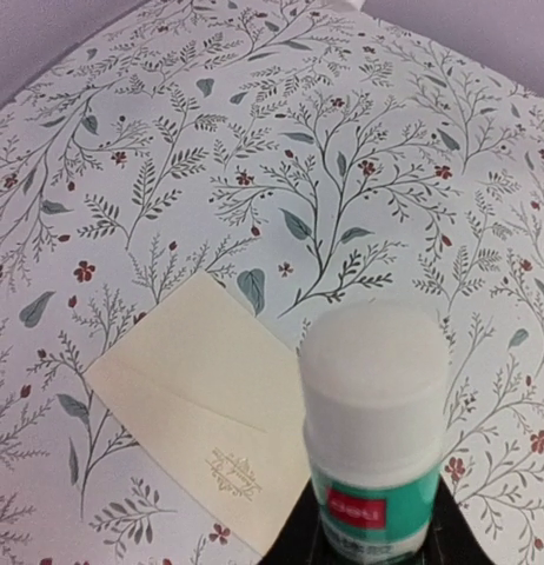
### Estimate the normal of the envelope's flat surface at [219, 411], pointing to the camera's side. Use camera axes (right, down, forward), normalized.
x=0.05, y=-0.45, z=-0.89

